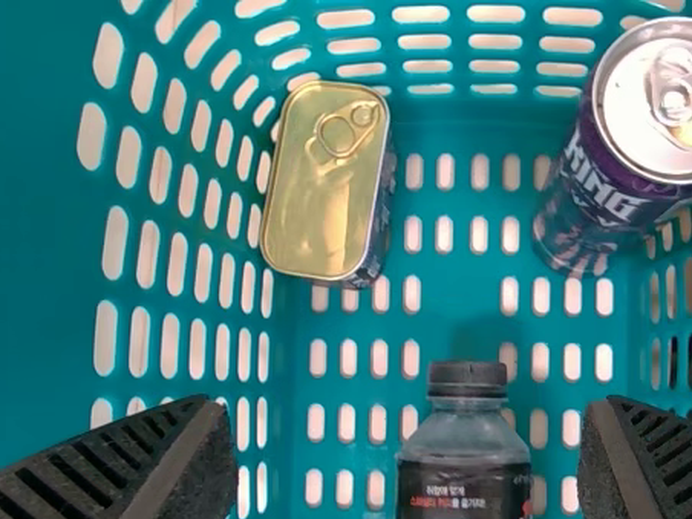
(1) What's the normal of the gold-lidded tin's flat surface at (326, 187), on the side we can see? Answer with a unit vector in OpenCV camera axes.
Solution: x=-0.24, y=-0.21, z=-0.95
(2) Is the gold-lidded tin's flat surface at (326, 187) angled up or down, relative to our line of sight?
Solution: up
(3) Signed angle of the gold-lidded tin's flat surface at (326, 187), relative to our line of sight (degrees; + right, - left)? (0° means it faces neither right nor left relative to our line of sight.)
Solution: -16
